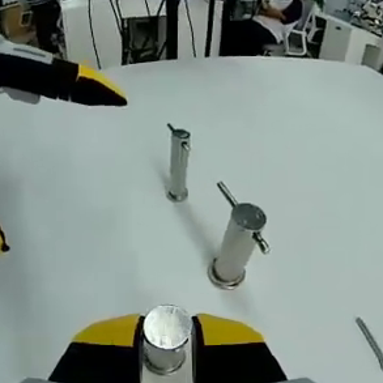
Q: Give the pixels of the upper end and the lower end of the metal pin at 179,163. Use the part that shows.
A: 181,125 and 177,201
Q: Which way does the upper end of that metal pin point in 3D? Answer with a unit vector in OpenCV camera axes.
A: (0.07, -0.71, -0.70)
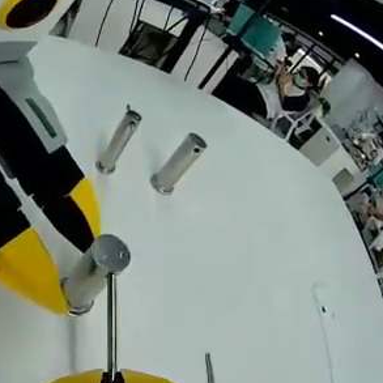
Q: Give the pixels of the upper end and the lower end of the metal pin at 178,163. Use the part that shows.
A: 200,137 and 156,189
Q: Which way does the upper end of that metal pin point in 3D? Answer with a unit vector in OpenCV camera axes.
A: (0.60, -0.60, -0.52)
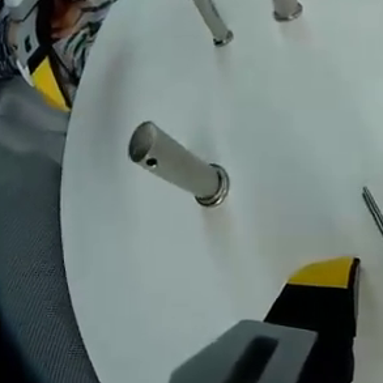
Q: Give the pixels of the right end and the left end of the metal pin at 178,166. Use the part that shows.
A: 227,194 and 132,135
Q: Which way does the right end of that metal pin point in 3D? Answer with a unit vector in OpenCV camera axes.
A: (0.60, 0.26, 0.75)
